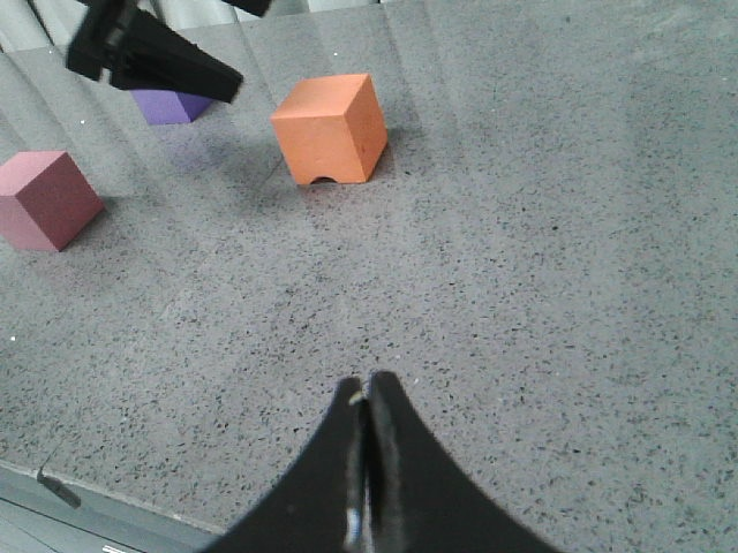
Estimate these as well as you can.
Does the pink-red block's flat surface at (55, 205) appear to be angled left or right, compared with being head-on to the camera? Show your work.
Normal (right, down, forward): [0.90, 0.11, -0.41]
Result: Right.
